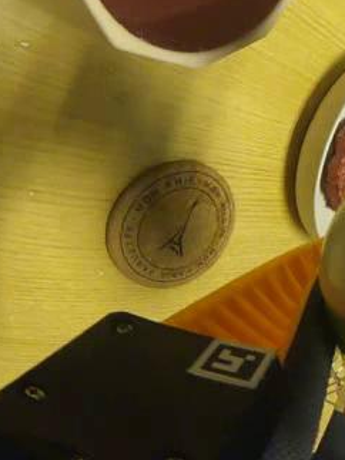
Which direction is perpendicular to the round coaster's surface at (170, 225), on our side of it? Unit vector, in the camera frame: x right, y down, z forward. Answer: (0.57, 0.39, -0.73)
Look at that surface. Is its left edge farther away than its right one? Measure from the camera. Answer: no
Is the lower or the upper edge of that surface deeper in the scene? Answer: the lower edge
